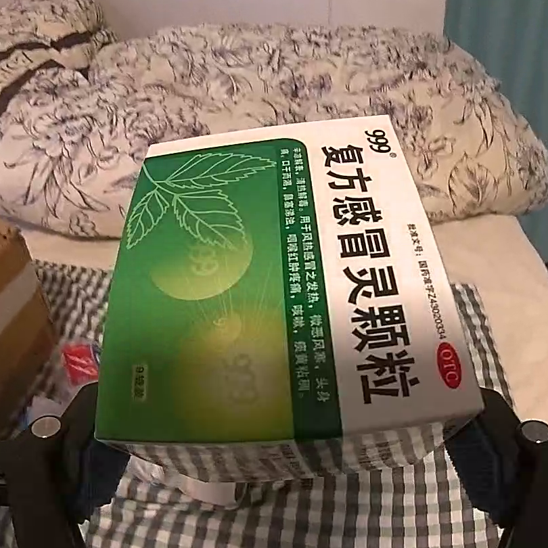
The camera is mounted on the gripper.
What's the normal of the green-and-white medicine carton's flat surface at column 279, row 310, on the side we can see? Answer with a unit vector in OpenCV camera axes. (-0.12, -0.53, -0.84)
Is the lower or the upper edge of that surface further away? The upper edge.
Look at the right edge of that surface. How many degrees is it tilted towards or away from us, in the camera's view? 7 degrees towards us.
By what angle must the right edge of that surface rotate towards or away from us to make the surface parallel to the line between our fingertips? Turn it 5 degrees away from us.
